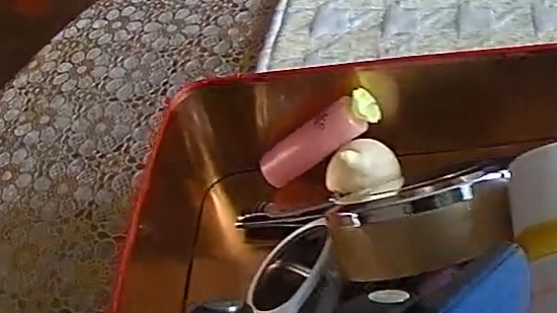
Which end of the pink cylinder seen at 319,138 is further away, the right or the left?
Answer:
left
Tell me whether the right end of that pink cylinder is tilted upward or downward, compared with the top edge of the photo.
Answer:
up
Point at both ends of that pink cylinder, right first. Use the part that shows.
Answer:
375,100 and 263,177
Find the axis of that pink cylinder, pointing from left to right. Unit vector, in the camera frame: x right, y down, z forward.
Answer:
[0.71, -0.47, -0.52]
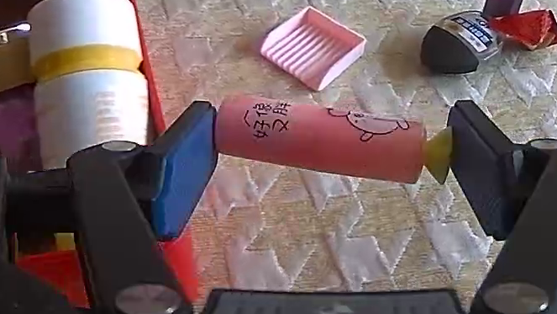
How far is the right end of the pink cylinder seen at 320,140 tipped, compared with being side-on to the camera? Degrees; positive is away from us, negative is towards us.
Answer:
-6
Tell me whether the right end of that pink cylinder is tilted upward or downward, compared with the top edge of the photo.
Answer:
down
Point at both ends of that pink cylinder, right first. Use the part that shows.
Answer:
425,153 and 215,123
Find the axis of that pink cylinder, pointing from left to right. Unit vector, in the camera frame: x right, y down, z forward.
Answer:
[0.97, 0.15, -0.16]
